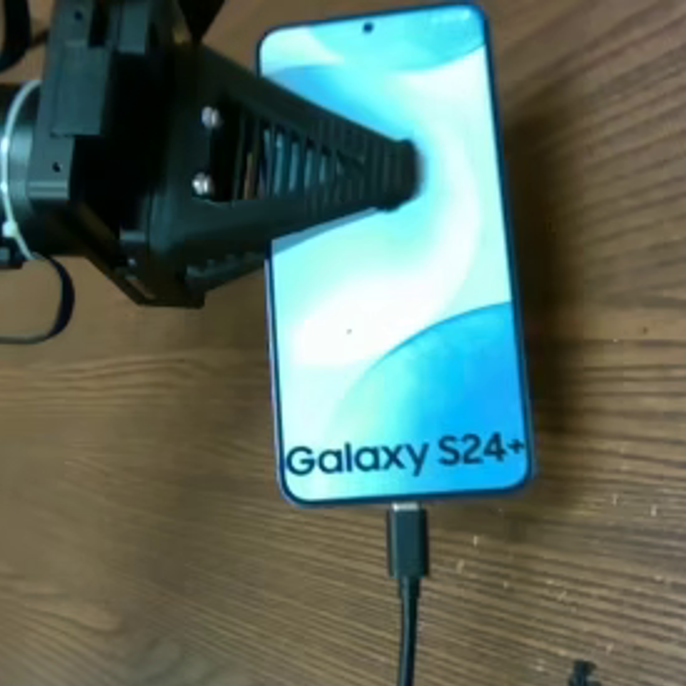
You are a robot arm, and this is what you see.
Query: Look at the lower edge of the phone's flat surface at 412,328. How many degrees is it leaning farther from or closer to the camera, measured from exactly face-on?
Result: closer to the camera by 13 deg
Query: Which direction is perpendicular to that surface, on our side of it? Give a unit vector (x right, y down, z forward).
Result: (-0.07, -0.21, -0.98)
